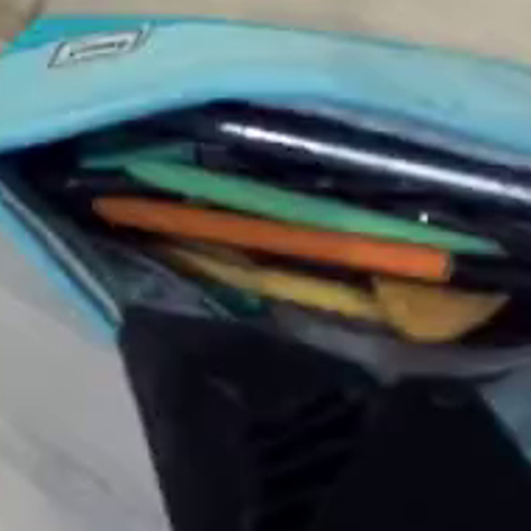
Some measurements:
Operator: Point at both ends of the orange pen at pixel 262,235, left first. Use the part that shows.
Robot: 93,205 and 452,270
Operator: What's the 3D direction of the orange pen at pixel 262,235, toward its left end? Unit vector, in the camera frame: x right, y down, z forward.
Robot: [-0.95, -0.20, 0.26]
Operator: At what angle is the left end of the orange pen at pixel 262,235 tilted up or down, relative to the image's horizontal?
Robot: 10 degrees up
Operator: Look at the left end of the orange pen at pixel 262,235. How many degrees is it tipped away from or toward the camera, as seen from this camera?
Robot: 16 degrees away from the camera
